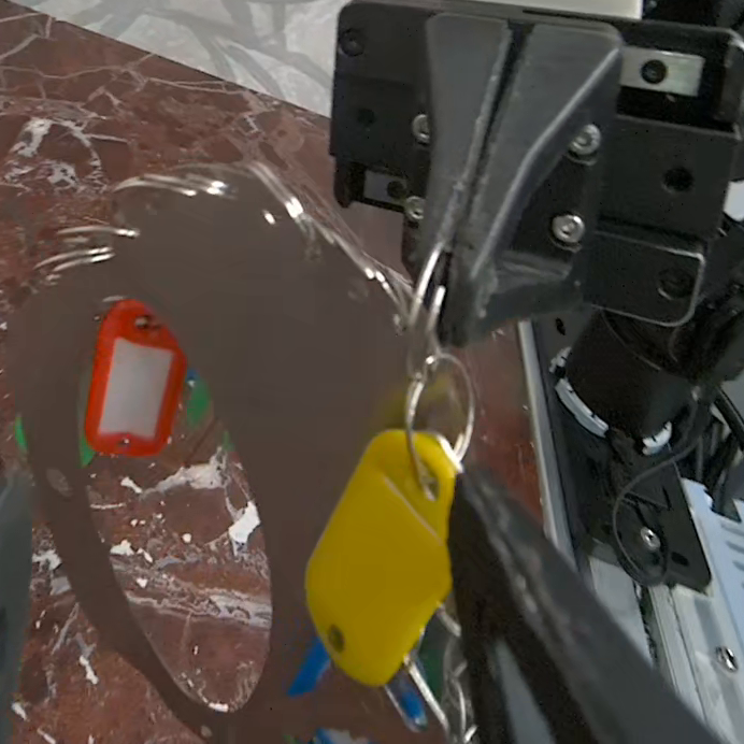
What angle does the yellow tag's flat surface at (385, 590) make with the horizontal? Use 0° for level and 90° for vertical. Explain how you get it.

Normal (right, down, forward): (-0.37, 0.33, -0.87)
Up: (0.34, -0.66, -0.67)
Result: 76°

